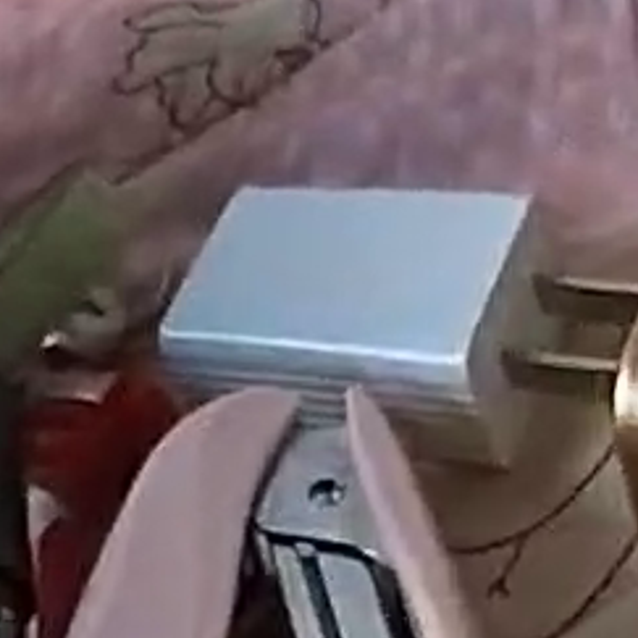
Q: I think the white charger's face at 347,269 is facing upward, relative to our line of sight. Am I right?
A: yes
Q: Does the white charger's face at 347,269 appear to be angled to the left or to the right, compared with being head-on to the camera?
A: to the left
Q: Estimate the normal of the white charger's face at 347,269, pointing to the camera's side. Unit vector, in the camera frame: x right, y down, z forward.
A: x=-0.33, y=-0.67, z=-0.66
